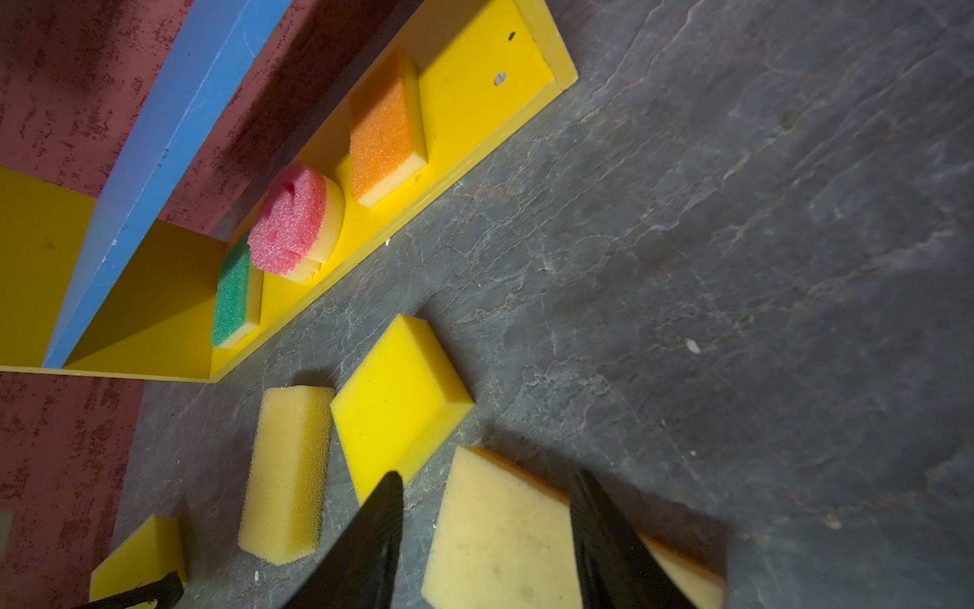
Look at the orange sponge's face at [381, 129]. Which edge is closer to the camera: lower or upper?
The lower edge.

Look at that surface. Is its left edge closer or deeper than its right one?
Deeper.

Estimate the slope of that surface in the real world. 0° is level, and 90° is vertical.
1 degree.

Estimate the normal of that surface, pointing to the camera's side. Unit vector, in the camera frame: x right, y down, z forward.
(-0.55, -0.23, -0.80)

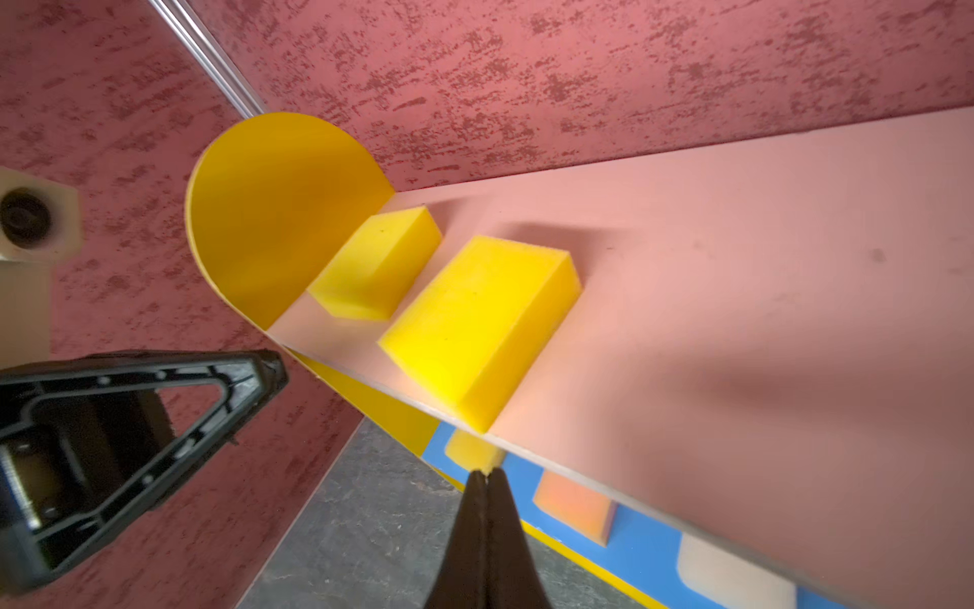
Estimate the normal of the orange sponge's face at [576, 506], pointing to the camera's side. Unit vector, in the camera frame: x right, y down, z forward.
(-0.43, -0.64, -0.64)

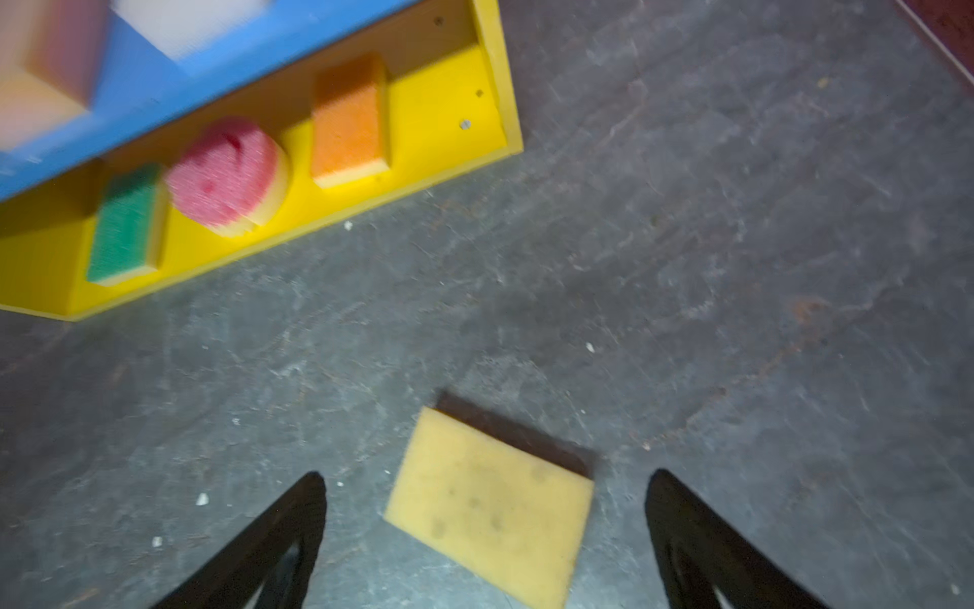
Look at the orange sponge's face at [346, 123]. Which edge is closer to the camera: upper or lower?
The lower edge.

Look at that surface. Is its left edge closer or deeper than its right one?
Deeper.

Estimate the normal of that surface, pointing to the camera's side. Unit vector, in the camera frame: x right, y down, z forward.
(-0.22, -0.23, -0.95)

